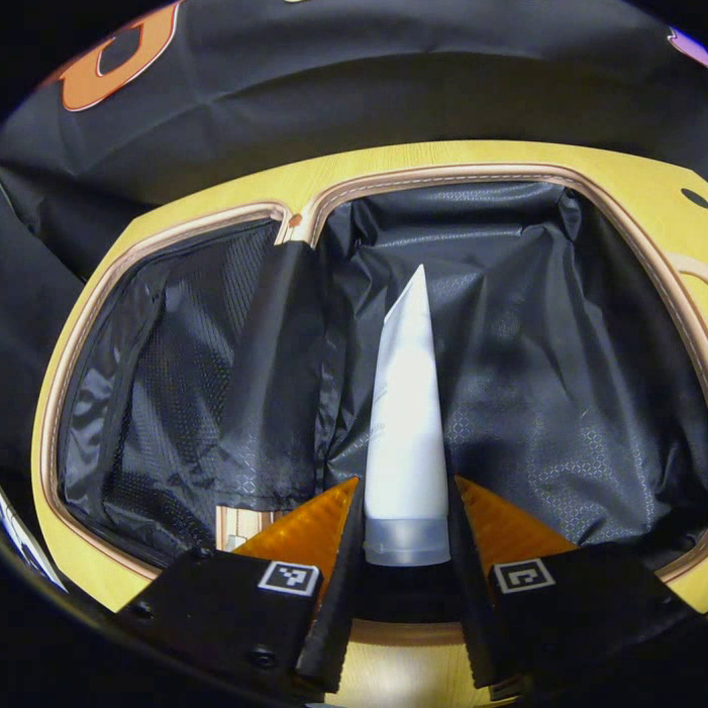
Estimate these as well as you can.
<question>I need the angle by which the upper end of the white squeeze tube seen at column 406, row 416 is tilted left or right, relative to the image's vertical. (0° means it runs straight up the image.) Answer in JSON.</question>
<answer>{"direction": "none", "degrees": 0}</answer>
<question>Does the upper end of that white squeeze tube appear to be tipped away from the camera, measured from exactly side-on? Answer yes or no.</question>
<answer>Yes</answer>
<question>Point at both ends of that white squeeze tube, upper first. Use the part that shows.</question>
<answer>column 407, row 265 and column 406, row 566</answer>
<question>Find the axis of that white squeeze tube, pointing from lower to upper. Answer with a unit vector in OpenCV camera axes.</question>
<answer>x=0.11, y=-0.77, z=0.63</answer>
